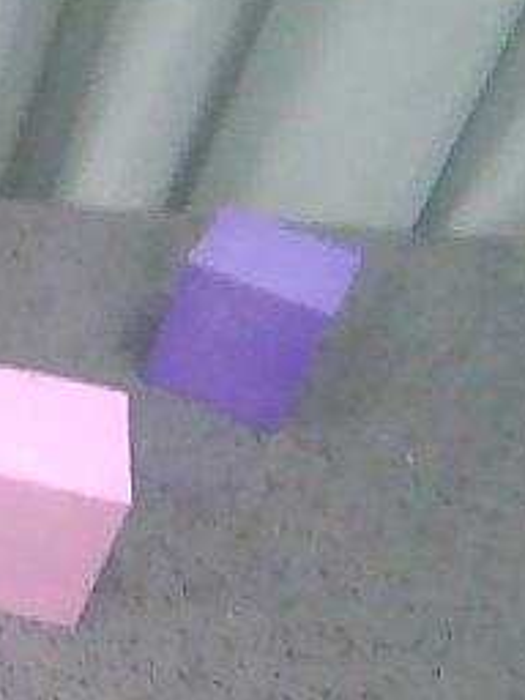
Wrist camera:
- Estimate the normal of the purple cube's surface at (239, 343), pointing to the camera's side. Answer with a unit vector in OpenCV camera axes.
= (-0.23, 0.44, -0.87)
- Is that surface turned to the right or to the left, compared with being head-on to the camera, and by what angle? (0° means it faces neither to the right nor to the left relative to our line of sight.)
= 16° to the left
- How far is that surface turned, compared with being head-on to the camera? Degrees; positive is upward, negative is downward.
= -27
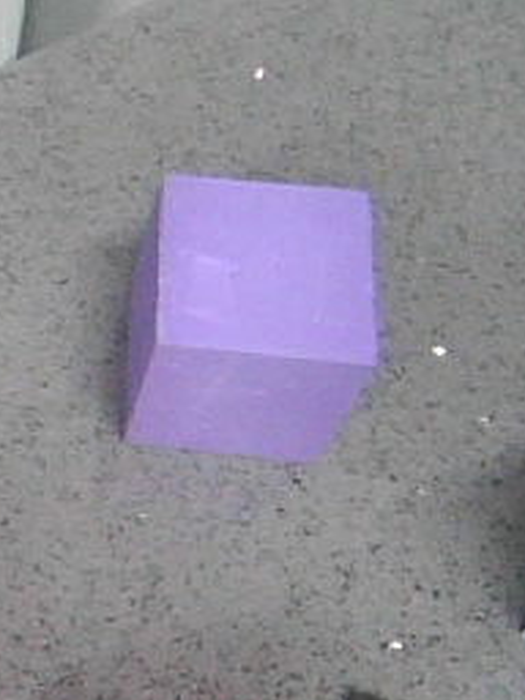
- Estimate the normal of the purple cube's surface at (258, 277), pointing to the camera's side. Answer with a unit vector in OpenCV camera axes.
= (0.25, -0.50, -0.83)
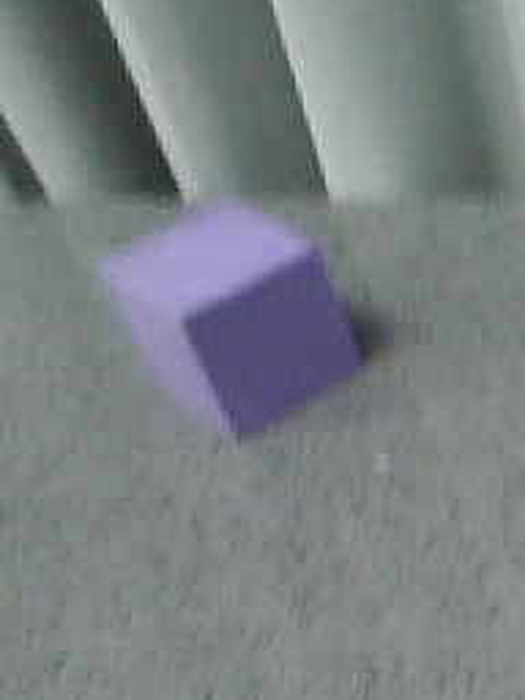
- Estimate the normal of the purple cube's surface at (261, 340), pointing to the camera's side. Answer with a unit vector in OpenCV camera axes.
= (0.51, 0.34, -0.79)
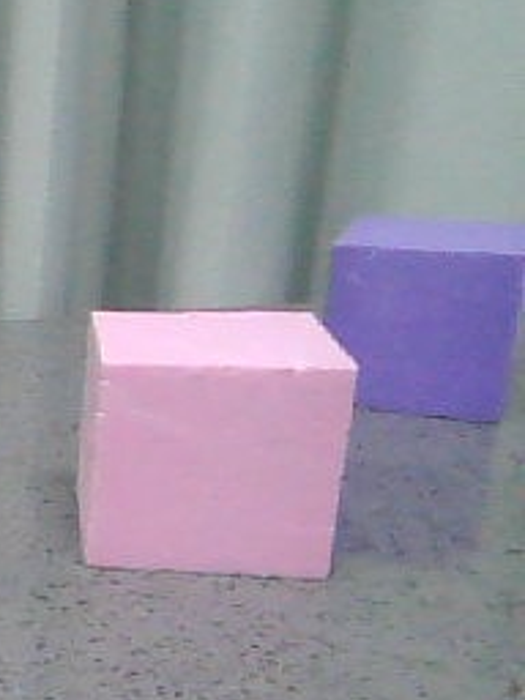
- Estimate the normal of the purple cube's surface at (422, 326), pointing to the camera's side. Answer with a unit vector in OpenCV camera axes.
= (-0.20, 0.23, -0.95)
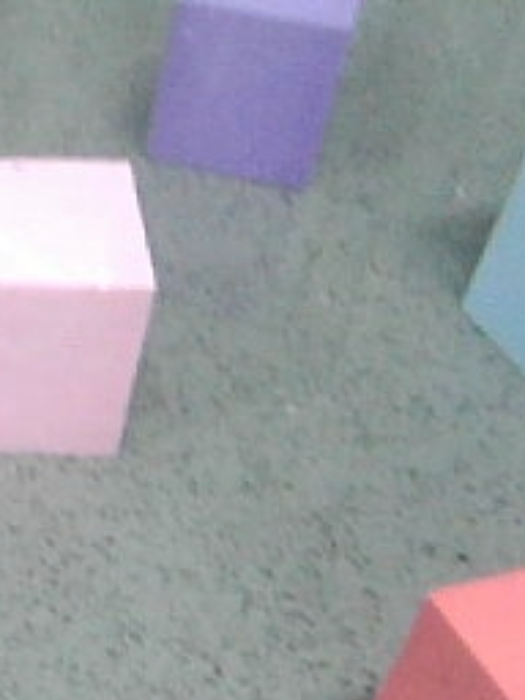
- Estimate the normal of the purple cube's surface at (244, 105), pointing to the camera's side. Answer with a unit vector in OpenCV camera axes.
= (-0.16, 0.58, -0.80)
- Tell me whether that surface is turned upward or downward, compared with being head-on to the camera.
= Downward
